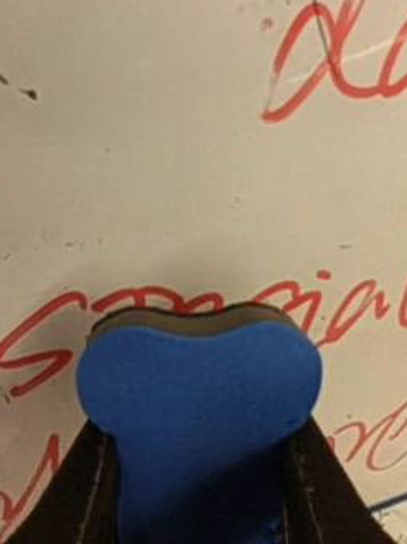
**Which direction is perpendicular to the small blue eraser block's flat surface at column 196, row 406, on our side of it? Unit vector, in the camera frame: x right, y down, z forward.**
(0.08, 0.18, -0.98)

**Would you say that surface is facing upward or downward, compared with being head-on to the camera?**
Down

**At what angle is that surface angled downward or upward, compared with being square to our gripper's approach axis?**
28 deg up

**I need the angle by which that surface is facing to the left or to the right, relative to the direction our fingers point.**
5 deg right

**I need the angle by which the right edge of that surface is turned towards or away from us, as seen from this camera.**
4 deg away

